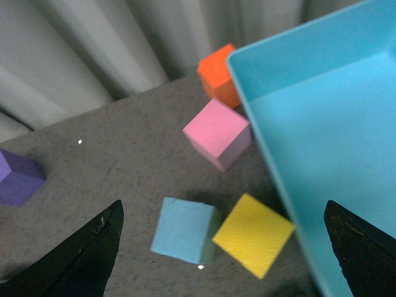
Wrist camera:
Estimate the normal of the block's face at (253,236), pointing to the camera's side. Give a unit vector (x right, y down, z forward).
[-0.25, -0.41, -0.88]
